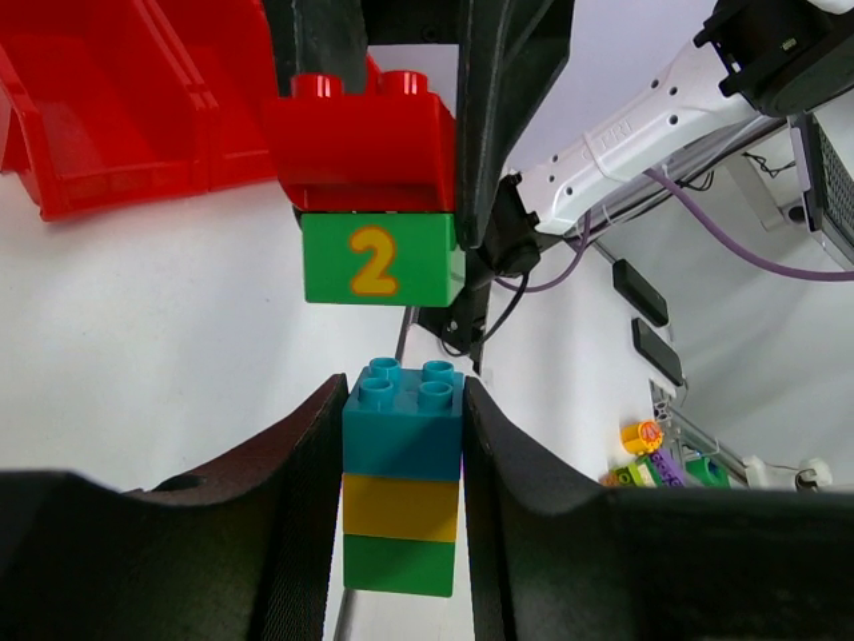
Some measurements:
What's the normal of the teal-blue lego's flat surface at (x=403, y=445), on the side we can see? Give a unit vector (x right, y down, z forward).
(-0.07, 0.34, -0.94)
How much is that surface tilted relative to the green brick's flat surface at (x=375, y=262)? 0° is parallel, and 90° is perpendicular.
4°
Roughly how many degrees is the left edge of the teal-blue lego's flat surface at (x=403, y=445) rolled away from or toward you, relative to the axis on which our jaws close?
3° away from me
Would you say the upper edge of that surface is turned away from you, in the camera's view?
no
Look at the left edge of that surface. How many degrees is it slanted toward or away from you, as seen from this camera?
7° away from me
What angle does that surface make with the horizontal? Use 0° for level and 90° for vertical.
65°
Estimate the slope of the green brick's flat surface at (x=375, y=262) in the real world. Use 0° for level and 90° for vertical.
65°
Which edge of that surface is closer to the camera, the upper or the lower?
the upper edge
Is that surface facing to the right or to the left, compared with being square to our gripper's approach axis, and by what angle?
7° to the left
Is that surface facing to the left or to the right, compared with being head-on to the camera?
to the left
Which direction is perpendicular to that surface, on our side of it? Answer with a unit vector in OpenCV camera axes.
(-0.11, 0.30, -0.95)
